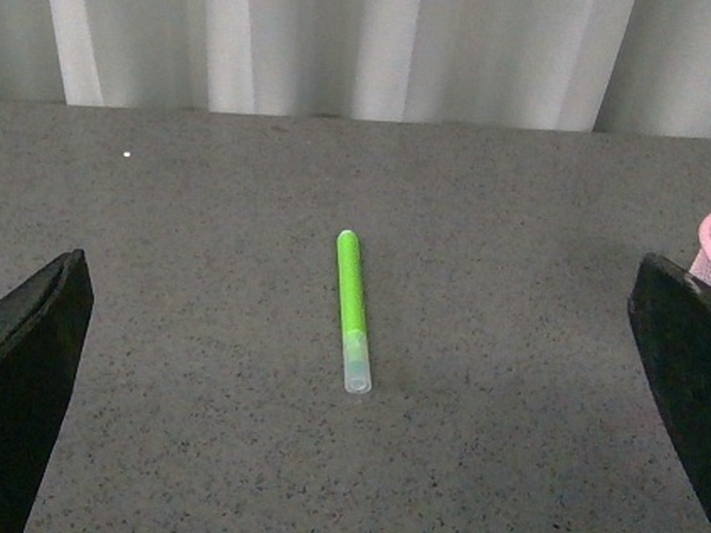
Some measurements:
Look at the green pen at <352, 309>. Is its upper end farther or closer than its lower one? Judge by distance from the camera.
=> farther
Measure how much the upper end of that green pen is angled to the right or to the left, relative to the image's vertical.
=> 3 degrees to the left
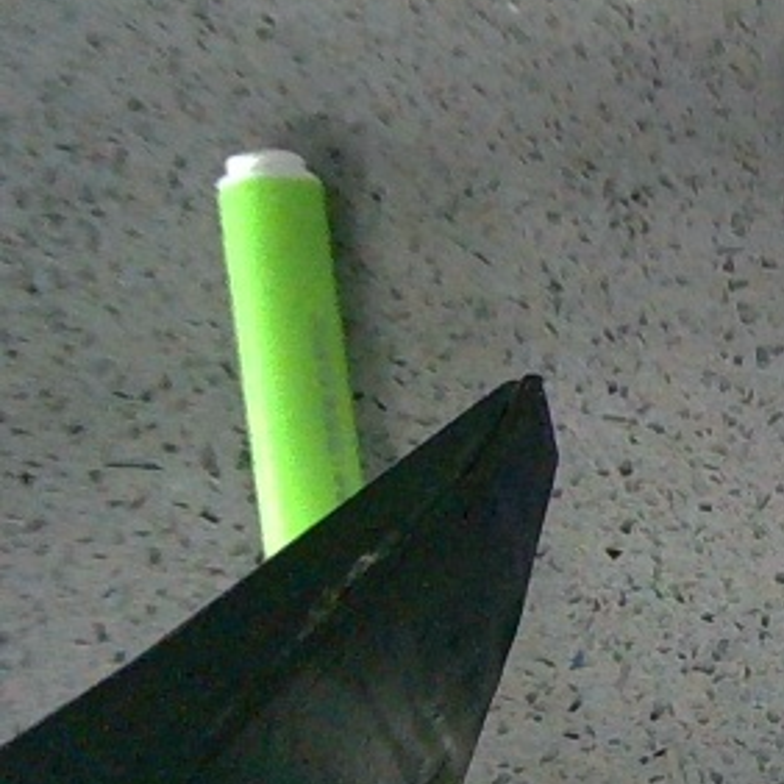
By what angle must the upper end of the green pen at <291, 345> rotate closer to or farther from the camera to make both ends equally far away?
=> turn it 8 degrees closer to the camera
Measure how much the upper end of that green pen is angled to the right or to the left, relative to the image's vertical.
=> 8 degrees to the left
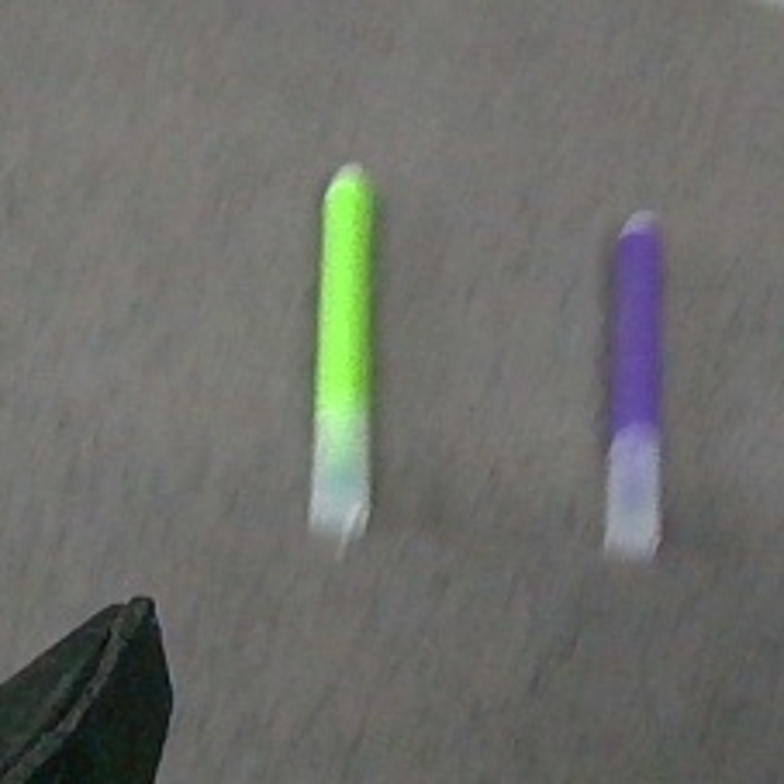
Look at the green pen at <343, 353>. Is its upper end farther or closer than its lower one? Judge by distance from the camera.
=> farther
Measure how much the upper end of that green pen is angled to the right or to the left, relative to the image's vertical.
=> 2 degrees to the right
